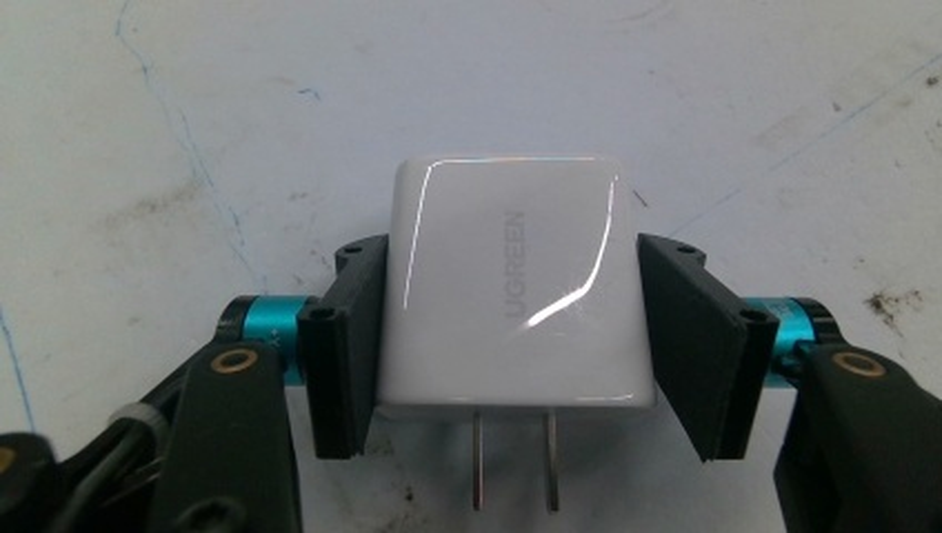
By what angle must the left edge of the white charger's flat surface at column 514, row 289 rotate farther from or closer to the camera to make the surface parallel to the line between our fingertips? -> Turn it closer to the camera by 1 degree.
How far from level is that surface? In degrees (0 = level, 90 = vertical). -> 3 degrees.
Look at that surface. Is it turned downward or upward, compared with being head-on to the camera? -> Up.
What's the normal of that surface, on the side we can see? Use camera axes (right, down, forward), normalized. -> (-0.02, -0.35, -0.94)
